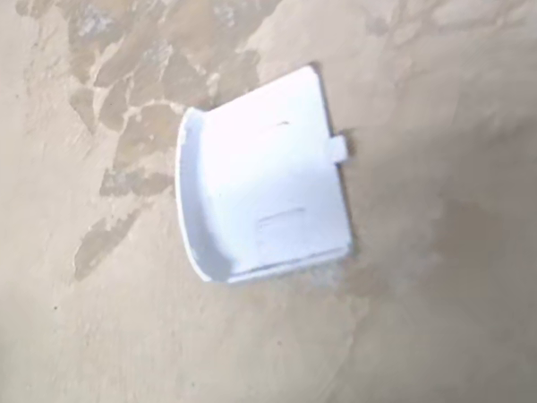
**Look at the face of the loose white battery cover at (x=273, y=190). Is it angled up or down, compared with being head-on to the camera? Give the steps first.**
Normal (right, down, forward): (-0.48, -0.23, -0.85)
Result: up

